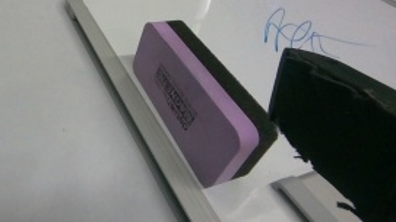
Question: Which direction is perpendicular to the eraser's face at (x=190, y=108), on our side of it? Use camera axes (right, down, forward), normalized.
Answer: [-0.77, 0.15, -0.62]

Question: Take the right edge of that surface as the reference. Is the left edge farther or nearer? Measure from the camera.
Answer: farther

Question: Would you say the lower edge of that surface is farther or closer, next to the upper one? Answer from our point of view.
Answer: farther

